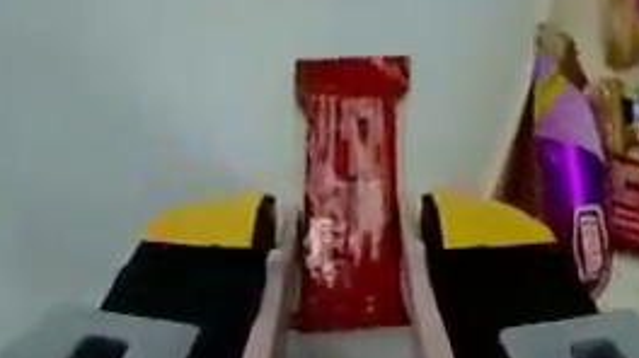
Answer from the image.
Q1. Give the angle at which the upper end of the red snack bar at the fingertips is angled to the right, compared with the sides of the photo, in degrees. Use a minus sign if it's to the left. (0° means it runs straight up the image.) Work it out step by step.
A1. Ends: upper <344, 57>; lower <353, 331>
Result: -2

